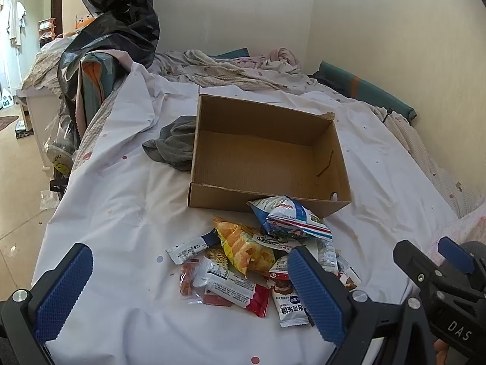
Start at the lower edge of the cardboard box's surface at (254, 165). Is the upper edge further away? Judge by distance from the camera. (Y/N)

Y

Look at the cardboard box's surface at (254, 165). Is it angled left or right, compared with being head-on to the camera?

Right.

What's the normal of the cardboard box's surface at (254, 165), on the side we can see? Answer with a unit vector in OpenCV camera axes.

[0.25, -0.42, -0.87]

